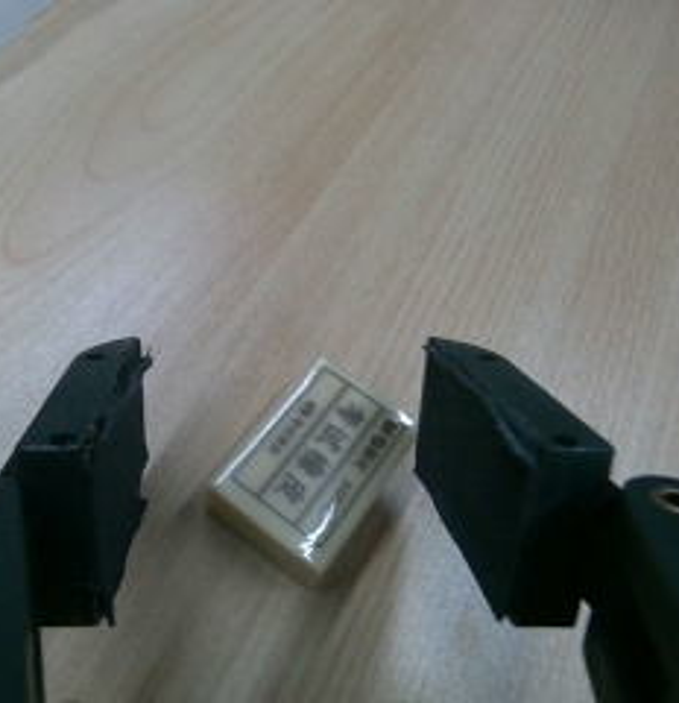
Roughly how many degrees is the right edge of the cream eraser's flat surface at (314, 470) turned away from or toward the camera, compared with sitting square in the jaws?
away from the camera by 5°
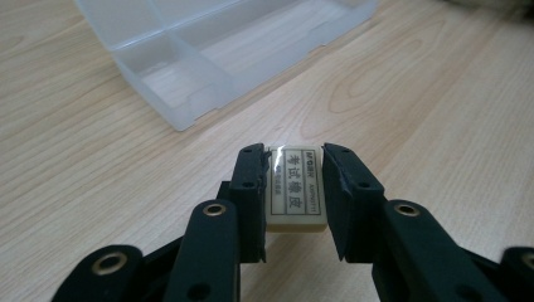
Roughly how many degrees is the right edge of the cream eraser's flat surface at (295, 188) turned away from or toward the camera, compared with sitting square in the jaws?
0°
